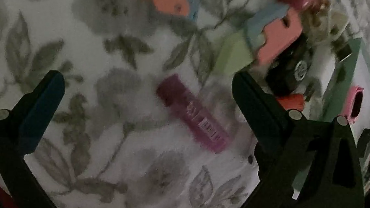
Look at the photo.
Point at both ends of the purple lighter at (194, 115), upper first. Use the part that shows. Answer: (163, 80) and (225, 148)
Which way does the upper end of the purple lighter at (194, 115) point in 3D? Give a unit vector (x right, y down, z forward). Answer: (-0.62, -0.70, -0.35)
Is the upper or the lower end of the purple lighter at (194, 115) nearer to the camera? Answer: Upper.
